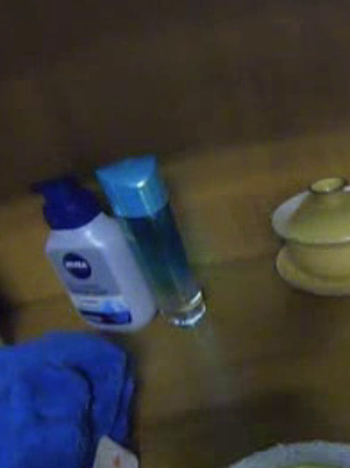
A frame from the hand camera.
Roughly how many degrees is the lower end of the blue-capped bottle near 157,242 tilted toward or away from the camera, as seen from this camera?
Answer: Away from the camera by 34 degrees.
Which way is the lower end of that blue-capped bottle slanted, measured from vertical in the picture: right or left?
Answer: Right.
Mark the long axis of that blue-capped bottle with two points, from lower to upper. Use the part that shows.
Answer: 191,325 and 125,159
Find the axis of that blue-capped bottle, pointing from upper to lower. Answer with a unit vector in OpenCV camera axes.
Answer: x=0.26, y=0.80, z=0.53
